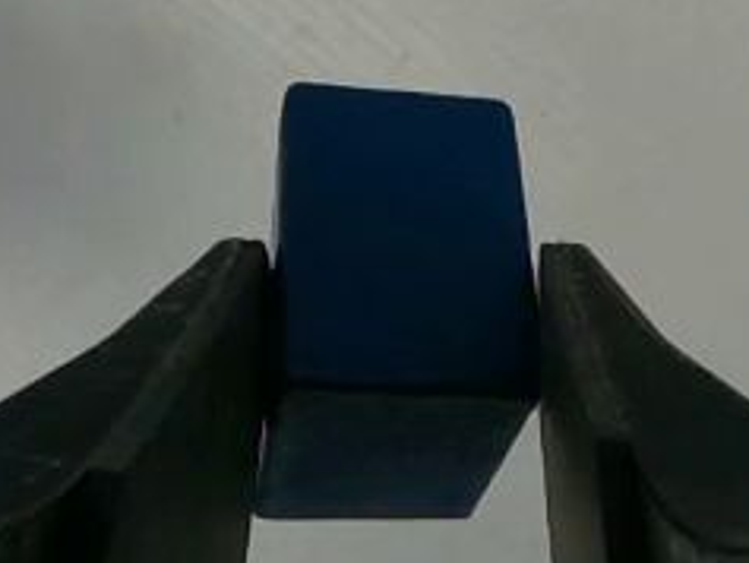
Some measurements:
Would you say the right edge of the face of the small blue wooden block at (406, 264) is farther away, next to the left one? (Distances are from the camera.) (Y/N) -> Y
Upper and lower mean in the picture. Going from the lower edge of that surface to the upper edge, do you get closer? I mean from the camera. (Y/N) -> N
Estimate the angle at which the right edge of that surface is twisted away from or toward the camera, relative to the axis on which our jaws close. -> 9° away from the camera
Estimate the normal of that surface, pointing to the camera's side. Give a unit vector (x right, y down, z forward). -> (0.11, -0.46, -0.88)
